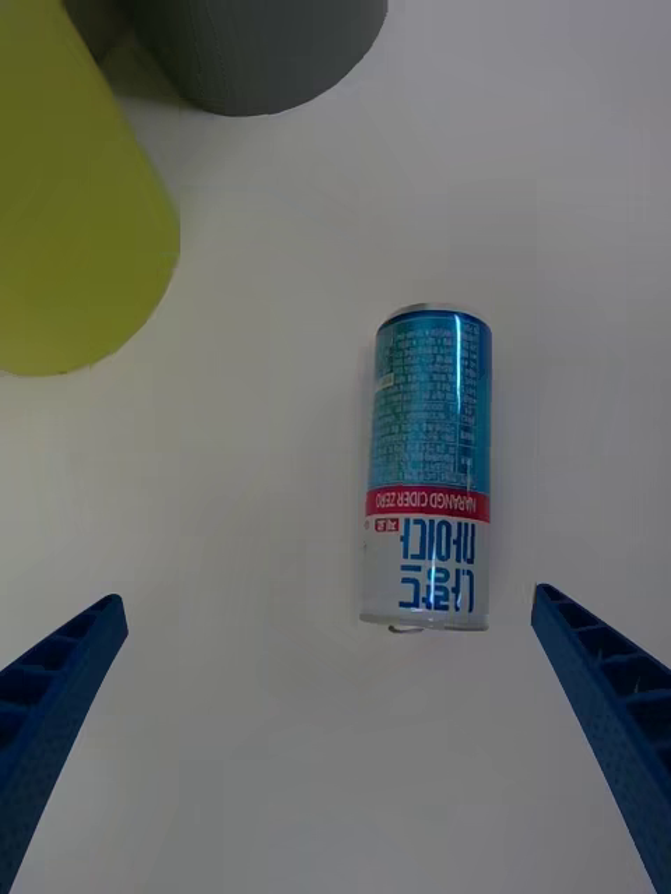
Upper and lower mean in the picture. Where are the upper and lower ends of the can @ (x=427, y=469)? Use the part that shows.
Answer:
(x=432, y=306) and (x=421, y=634)
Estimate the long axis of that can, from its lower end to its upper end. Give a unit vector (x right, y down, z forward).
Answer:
(0.07, -0.97, 0.24)
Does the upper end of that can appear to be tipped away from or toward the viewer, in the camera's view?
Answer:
Away from the viewer
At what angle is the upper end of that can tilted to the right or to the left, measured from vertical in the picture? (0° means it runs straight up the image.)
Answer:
2° to the right
